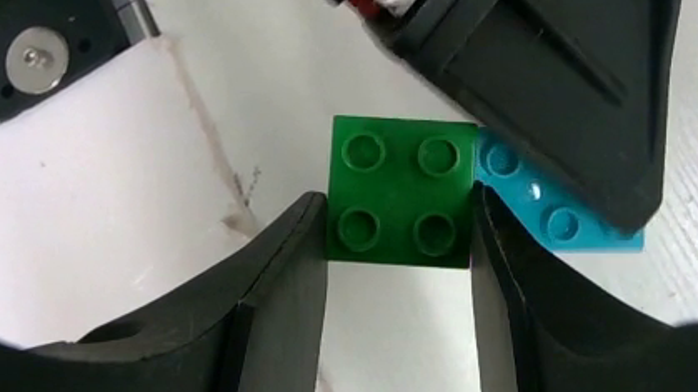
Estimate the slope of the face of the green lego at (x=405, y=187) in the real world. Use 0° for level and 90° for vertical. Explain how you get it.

Normal (right, down, forward): [-0.12, 0.01, -0.99]
Up: [-0.28, -0.02, -0.96]
Result: 9 degrees

